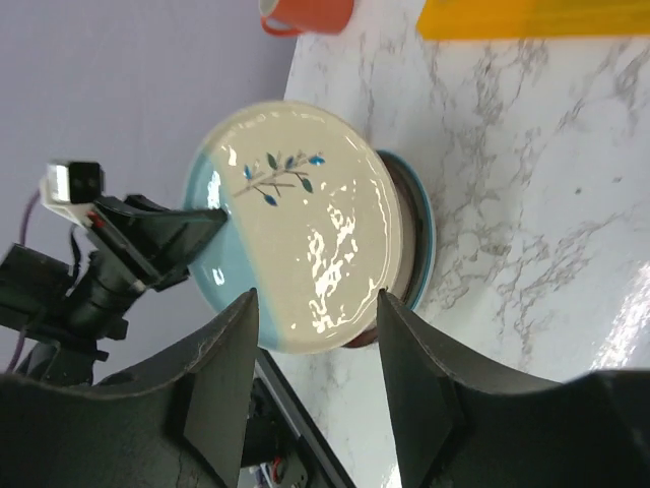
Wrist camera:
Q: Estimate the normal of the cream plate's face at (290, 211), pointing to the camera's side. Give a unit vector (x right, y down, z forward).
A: [-0.41, 0.20, -0.89]
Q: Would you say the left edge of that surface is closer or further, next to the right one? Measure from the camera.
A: further
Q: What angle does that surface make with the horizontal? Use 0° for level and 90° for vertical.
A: 36 deg
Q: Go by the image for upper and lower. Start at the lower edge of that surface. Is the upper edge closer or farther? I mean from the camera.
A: closer
